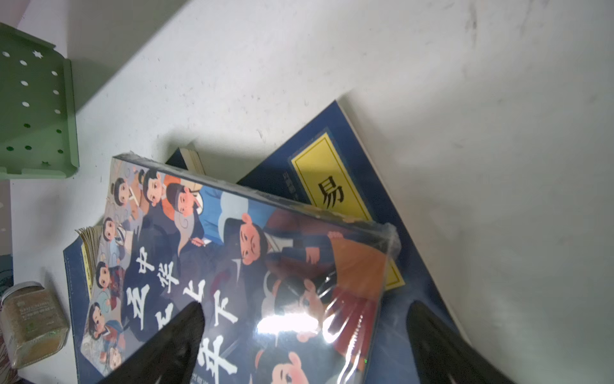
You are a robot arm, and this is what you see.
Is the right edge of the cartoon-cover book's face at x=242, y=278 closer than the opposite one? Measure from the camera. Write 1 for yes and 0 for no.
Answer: 1
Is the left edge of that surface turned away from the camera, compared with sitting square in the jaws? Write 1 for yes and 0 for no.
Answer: 1
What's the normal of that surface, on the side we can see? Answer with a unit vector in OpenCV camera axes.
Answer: (-0.43, -0.01, -0.90)
